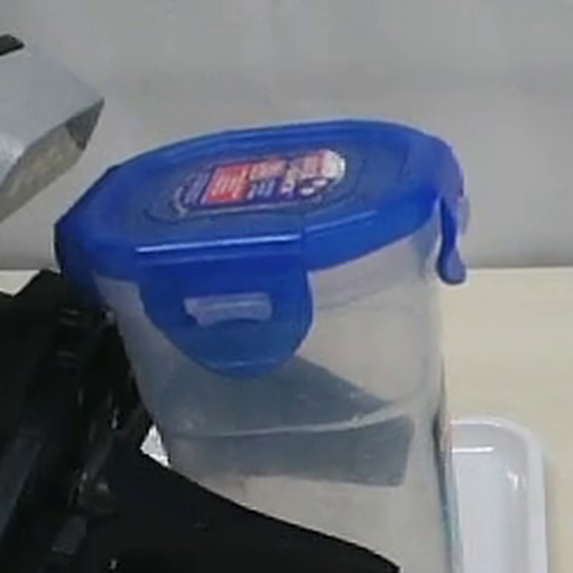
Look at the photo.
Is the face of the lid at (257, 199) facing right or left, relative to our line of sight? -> Left
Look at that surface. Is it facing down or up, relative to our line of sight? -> Up
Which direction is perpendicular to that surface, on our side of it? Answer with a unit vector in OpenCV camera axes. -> (-0.18, -0.90, -0.41)
